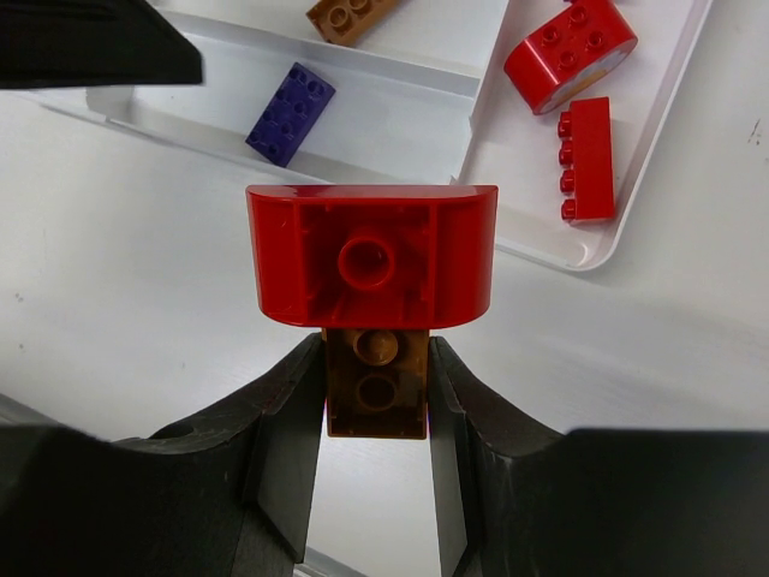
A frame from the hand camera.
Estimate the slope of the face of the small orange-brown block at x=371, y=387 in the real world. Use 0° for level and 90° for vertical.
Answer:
20 degrees
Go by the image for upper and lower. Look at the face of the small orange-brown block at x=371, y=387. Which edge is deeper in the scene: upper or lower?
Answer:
lower
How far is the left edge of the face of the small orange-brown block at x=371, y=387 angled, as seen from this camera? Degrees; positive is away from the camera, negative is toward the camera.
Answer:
6
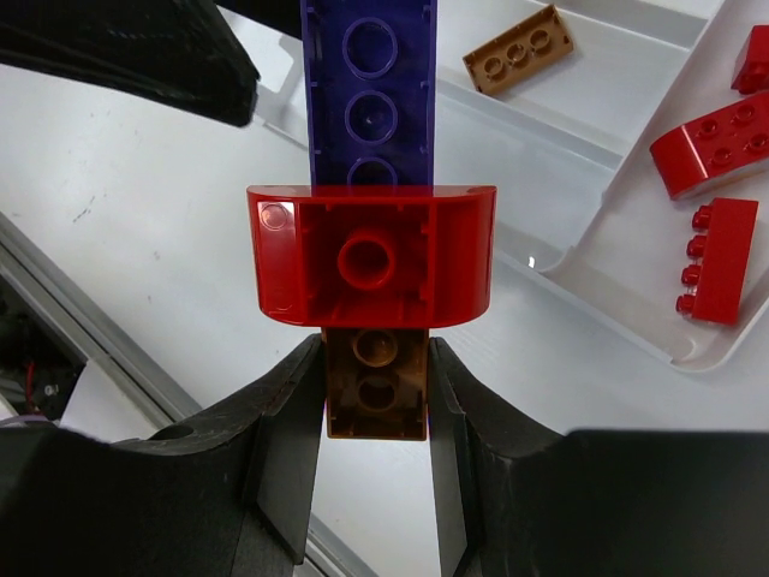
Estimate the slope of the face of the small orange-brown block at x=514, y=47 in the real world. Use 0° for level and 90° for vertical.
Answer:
6 degrees
